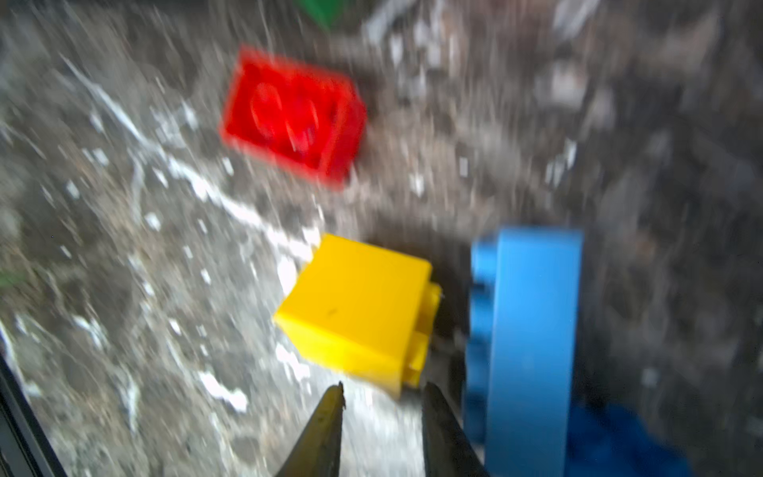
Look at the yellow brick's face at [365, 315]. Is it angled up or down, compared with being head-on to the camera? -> Up
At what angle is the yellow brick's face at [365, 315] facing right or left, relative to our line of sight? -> 6° left
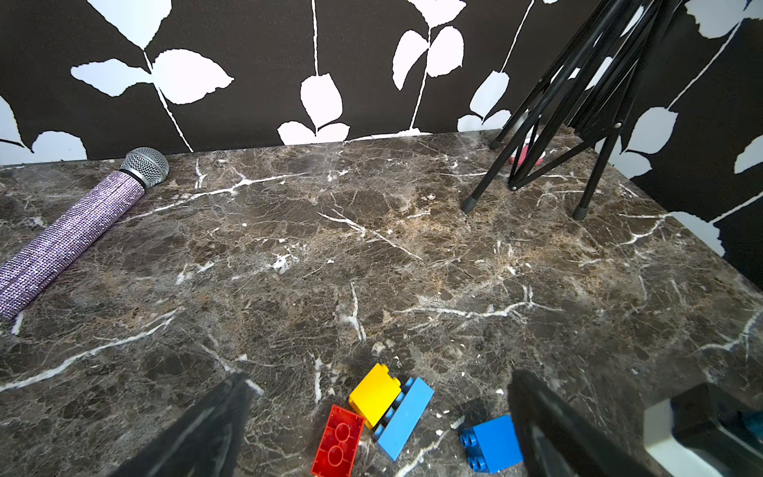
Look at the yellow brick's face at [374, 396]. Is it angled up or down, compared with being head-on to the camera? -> Up
